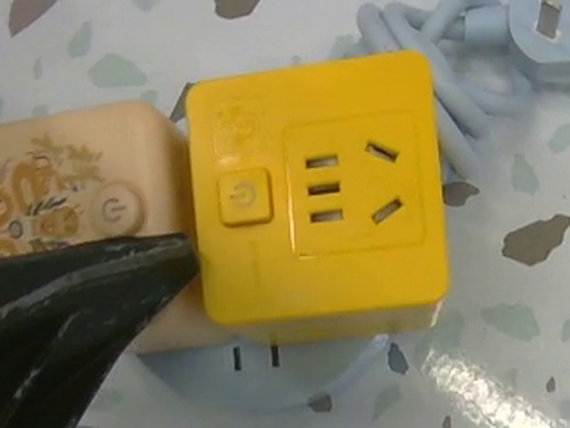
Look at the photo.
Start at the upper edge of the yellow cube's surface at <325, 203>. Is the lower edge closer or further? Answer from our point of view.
closer
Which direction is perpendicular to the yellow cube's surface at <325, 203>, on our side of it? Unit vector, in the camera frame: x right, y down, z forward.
x=-0.17, y=-0.26, z=-0.95
